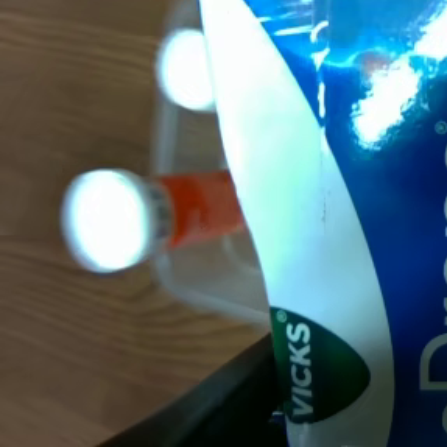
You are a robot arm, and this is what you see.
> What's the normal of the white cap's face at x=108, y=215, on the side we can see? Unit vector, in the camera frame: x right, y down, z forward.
x=-0.70, y=0.14, z=-0.70
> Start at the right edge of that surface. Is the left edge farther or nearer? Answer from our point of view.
farther
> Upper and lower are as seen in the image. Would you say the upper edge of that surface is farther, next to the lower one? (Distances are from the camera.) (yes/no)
no
